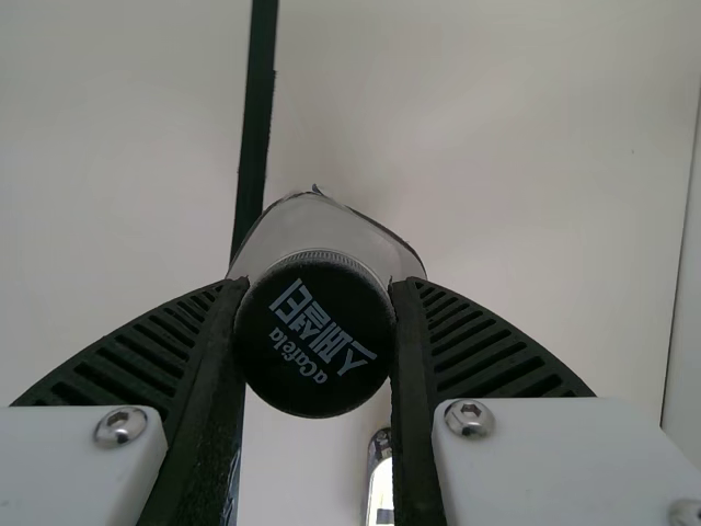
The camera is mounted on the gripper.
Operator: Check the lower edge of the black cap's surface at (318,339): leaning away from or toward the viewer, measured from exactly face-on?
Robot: Away.
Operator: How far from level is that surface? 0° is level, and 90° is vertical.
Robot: 11°.
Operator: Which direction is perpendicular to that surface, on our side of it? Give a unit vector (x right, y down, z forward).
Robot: (0.01, 0.23, -0.97)
